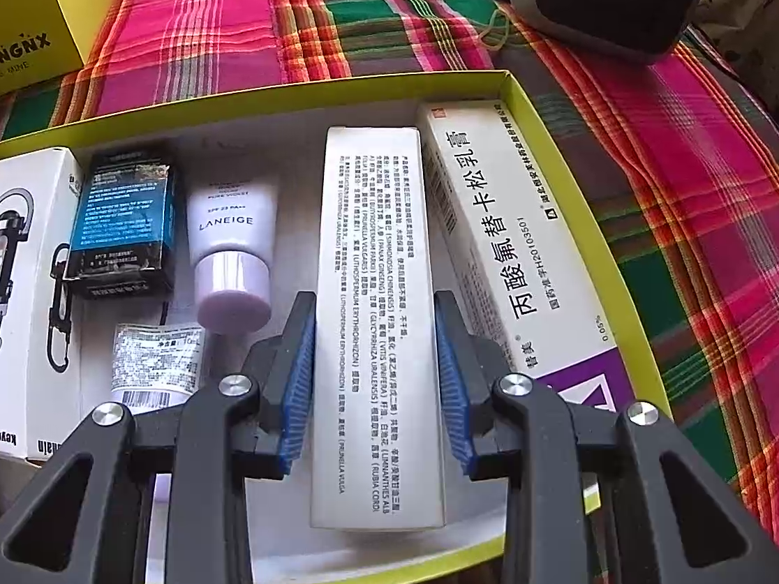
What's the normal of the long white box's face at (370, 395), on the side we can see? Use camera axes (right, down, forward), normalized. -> [0.05, -0.32, -0.95]
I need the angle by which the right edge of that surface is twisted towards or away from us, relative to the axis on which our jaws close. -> 0 degrees
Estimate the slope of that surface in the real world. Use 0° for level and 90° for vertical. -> 4 degrees
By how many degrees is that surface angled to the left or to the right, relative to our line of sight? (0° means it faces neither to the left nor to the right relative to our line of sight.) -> right by 1 degree
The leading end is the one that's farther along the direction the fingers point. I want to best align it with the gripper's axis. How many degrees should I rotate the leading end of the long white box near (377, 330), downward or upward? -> turn it down by 41 degrees
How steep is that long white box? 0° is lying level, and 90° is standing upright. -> 1 degree
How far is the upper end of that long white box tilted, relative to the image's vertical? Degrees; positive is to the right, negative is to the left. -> -1
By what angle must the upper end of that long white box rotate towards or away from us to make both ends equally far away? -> turn it towards us by 19 degrees
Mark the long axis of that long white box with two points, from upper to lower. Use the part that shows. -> (372, 126) and (382, 530)
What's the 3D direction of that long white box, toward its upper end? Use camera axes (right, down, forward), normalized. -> [-0.04, -0.94, 0.34]
